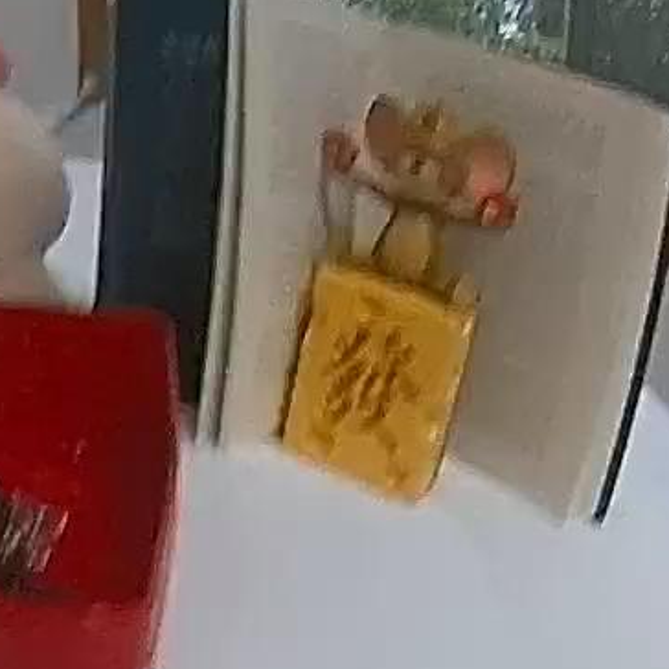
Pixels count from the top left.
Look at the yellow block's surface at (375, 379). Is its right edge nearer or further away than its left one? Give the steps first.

Normal (right, down, forward): [-0.29, 0.08, -0.95]
Result: Nearer

